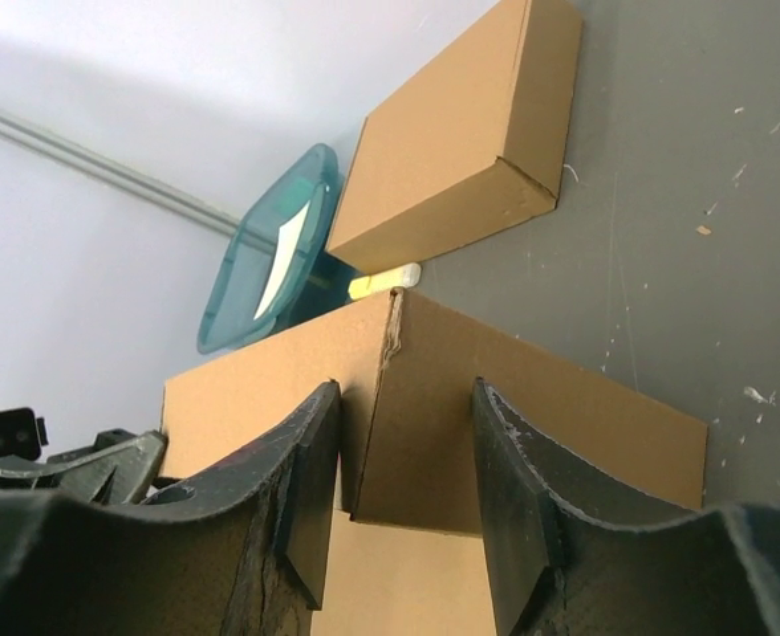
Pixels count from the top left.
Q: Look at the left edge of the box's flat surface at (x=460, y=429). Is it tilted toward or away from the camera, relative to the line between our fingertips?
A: Toward
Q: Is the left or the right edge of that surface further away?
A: Right
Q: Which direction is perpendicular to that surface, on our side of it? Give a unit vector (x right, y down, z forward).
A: (0.54, -0.15, -0.83)
